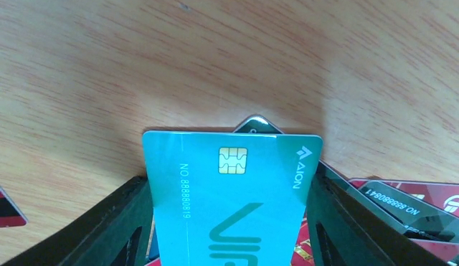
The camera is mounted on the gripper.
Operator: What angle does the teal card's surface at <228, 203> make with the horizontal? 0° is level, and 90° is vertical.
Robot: 3 deg
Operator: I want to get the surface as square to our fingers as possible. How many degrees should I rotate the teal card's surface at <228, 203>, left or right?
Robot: turn it left by 2 deg
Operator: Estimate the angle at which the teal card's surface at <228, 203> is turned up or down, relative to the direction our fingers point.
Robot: down by 4 deg
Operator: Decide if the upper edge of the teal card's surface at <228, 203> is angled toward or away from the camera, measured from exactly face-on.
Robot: toward
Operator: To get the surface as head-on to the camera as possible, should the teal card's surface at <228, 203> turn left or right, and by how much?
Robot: turn it left by 1 deg
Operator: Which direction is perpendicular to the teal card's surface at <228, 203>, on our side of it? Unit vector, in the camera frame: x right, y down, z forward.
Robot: (0.02, 0.62, -0.78)
